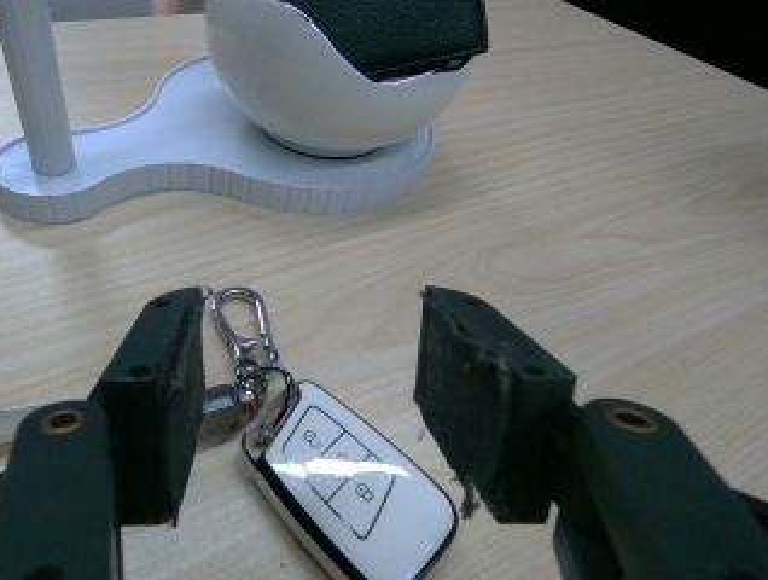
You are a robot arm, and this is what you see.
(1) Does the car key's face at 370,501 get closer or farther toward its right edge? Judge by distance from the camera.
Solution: farther
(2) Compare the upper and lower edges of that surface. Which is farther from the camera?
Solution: upper
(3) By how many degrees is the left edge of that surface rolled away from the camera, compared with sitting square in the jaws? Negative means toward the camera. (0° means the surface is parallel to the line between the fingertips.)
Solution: -4
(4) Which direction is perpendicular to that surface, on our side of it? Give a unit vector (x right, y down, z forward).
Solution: [0.24, -0.60, -0.77]
